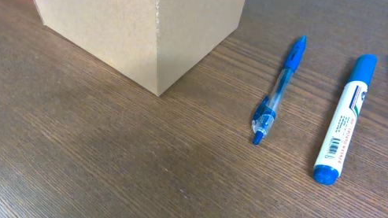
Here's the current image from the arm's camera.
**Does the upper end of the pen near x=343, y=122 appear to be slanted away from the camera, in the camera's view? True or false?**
true

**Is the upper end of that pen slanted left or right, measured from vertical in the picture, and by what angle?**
right by 20 degrees

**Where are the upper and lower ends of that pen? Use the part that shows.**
x=369, y=54 and x=321, y=183

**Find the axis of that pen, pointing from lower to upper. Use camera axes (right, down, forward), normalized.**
x=0.46, y=-0.66, z=0.59

